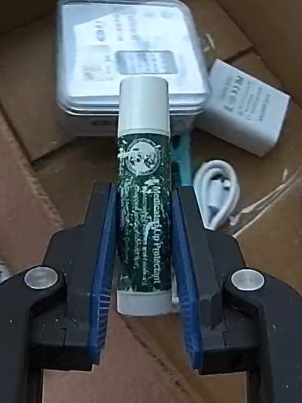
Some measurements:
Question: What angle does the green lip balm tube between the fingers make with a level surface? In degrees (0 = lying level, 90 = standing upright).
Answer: 6°

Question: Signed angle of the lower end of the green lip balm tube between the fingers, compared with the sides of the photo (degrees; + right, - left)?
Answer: 0

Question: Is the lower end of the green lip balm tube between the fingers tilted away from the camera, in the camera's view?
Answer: no

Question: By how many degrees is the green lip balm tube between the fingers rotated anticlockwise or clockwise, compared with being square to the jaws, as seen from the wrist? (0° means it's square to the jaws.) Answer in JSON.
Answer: {"direction": "none", "degrees": 0}

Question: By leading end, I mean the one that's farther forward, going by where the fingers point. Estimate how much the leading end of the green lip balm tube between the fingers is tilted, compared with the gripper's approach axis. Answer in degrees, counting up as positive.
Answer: 51

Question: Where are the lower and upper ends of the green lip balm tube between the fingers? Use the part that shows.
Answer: (145, 316) and (146, 75)

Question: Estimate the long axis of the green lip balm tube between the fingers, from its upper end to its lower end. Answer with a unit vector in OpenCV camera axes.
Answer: x=0.00, y=0.99, z=-0.13

